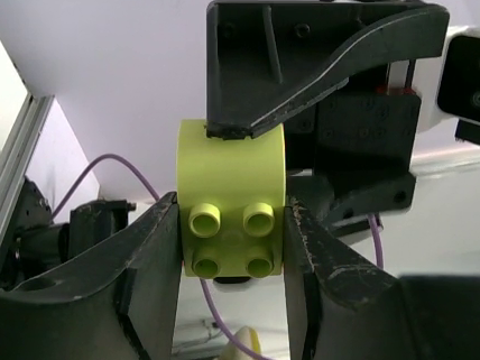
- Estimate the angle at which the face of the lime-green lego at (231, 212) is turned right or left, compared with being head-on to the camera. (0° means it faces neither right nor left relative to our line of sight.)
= 1° left.
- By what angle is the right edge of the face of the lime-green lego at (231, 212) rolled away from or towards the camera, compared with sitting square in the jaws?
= 2° away from the camera.
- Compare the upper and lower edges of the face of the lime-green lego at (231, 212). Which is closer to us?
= The upper edge.
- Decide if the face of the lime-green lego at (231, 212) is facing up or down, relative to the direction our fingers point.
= Up.
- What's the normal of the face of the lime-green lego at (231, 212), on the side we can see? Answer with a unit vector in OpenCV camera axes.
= (0.01, 0.37, -0.93)
